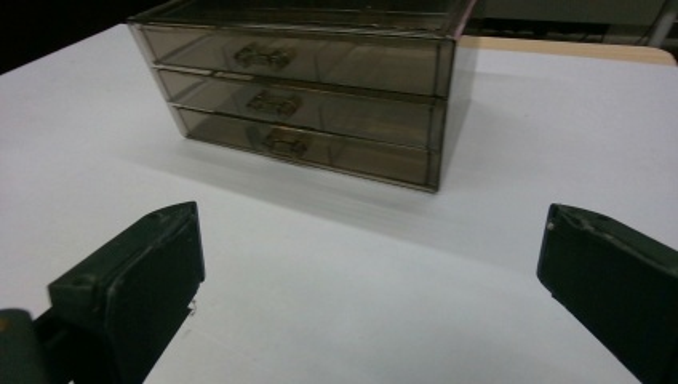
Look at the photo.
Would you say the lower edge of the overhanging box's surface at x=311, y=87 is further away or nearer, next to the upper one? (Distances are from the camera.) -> Further away
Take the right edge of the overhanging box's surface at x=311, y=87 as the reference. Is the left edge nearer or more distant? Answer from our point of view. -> More distant
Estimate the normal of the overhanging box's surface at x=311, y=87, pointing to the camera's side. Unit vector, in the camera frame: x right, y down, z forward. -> [-0.42, 0.62, -0.66]
